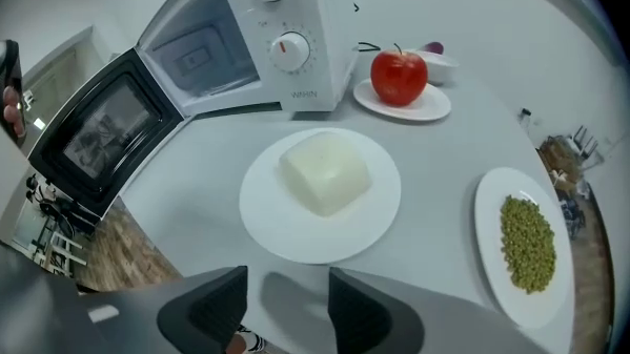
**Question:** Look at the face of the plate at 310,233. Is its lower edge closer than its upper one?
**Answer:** yes

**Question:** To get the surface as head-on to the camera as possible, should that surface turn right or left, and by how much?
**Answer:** turn it 8° right

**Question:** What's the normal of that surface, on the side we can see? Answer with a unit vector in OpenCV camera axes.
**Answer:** [-0.12, -0.56, -0.82]

